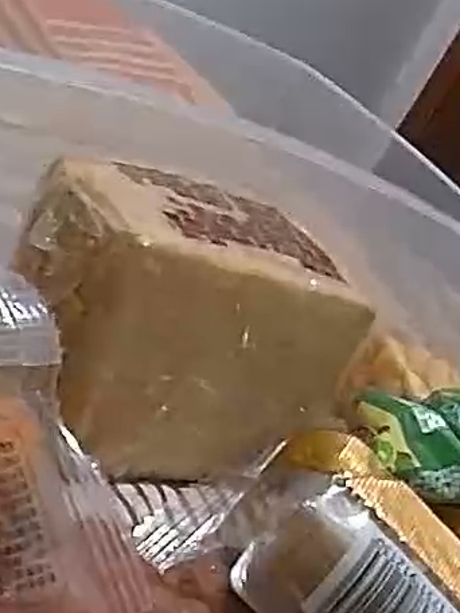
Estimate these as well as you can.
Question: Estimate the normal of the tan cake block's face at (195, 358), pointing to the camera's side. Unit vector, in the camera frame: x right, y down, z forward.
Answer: [0.57, 0.49, -0.66]

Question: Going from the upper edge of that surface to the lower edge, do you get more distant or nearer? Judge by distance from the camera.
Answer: more distant

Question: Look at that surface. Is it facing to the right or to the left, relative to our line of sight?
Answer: right

